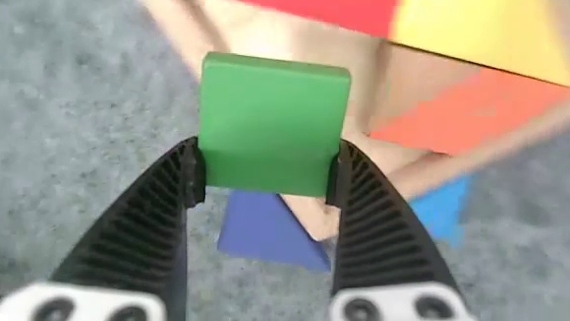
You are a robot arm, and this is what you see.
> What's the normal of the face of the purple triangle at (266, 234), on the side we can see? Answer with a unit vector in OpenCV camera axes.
(0.07, 0.51, -0.86)
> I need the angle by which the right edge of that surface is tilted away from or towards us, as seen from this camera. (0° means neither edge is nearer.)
away from us by 3°
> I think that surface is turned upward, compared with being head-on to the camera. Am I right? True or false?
false
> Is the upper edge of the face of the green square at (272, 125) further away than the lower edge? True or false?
false
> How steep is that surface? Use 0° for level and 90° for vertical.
4°
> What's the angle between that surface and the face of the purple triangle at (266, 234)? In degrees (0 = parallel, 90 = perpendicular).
5°
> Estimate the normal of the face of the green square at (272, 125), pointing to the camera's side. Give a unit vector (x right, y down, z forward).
(-0.01, 0.54, -0.84)
